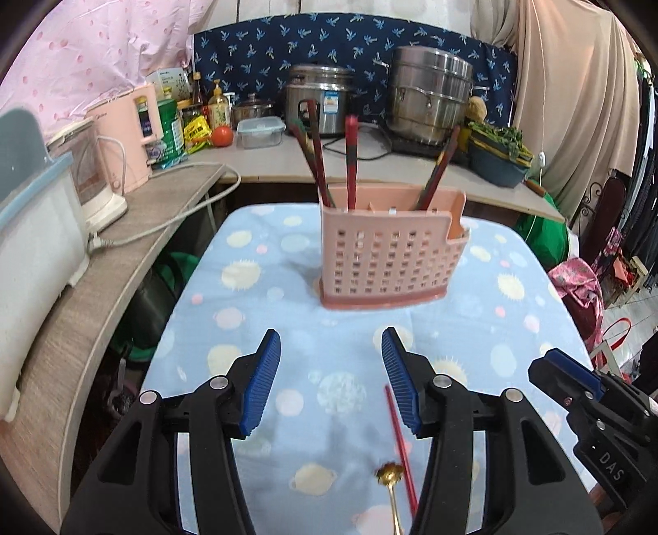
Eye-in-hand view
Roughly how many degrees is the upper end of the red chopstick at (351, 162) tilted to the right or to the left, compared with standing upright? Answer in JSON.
{"direction": "left", "degrees": 3}

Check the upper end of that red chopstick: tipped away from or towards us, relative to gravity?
towards

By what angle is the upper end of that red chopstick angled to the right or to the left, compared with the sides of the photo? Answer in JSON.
{"direction": "none", "degrees": 0}

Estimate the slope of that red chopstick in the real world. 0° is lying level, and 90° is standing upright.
70 degrees

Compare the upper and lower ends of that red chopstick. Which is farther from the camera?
the lower end

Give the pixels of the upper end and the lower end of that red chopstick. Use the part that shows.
(351, 115) and (351, 210)

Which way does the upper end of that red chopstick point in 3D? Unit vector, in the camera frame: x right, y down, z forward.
x=-0.07, y=-0.45, z=-0.89

